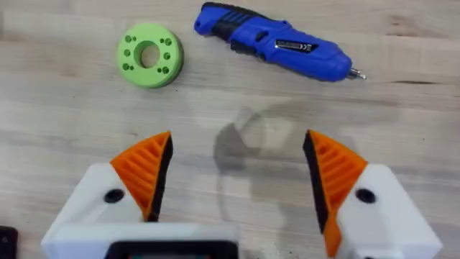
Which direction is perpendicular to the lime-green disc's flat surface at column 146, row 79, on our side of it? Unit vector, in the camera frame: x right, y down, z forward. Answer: (-0.14, 0.04, -0.99)
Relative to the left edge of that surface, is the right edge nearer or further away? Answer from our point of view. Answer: nearer
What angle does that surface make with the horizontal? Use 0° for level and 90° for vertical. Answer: 1°
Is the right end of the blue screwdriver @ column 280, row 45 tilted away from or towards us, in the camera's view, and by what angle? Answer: 7° towards us
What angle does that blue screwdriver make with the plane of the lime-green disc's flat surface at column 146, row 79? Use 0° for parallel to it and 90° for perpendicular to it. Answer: 3°
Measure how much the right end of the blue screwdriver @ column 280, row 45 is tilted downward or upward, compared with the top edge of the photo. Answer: 22° downward
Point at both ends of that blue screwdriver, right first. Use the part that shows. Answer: column 365, row 79 and column 197, row 11
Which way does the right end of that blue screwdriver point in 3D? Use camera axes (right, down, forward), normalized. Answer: (0.89, 0.42, -0.16)
